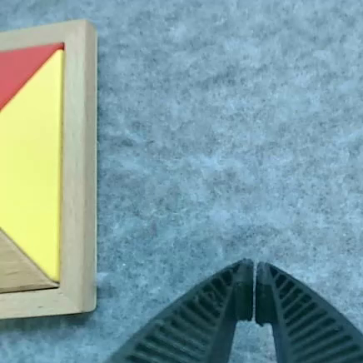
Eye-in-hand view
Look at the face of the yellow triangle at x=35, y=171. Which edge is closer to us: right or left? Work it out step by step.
Normal (right, down, forward): [-0.32, -0.22, -0.92]
Result: Right
